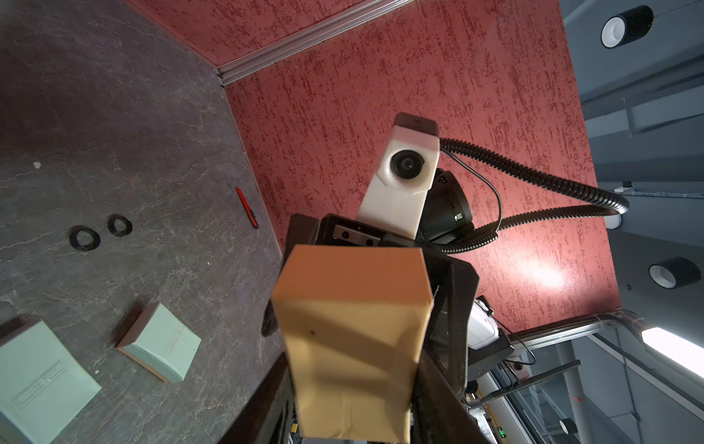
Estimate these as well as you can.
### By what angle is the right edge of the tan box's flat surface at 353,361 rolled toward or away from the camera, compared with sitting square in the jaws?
toward by 3 deg

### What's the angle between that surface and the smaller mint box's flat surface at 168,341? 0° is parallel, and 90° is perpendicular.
88 deg

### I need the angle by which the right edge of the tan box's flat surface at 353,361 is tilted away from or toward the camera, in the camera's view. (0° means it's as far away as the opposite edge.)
toward by 4 deg

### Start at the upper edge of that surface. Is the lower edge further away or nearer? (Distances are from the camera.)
further away

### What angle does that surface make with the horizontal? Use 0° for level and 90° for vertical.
87 deg

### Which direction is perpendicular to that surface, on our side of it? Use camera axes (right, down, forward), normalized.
x=-0.05, y=0.40, z=-0.92

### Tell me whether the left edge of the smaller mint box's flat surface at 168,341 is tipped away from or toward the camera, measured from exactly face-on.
toward

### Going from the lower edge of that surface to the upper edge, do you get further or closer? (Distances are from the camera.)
further

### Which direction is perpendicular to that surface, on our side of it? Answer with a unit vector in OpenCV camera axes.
x=0.94, y=-0.30, z=-0.15

